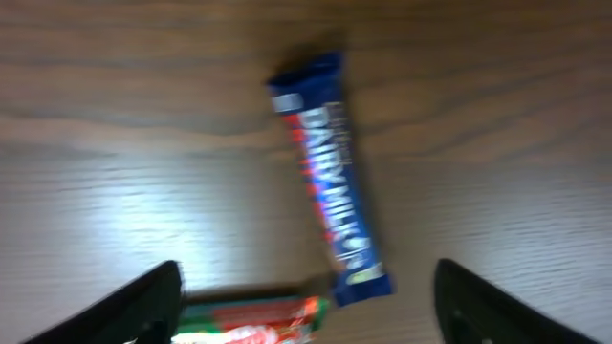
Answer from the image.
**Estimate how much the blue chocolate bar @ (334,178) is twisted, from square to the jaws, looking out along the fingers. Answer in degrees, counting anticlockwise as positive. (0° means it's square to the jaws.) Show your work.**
Ends: upper (301,61); lower (367,300)
Axis, lower to upper (right, down, forward): x=-0.28, y=-0.91, z=-0.31
Fingers: x=0.00, y=-0.42, z=0.91
Result: 17

